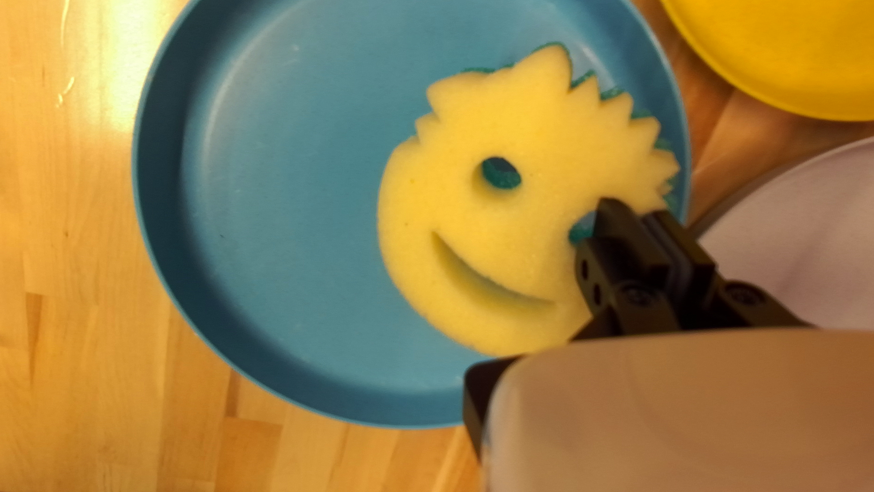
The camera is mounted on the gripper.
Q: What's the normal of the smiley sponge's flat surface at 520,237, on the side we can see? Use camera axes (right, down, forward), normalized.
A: x=-0.12, y=0.33, z=-0.94
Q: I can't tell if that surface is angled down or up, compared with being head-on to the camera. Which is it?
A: down
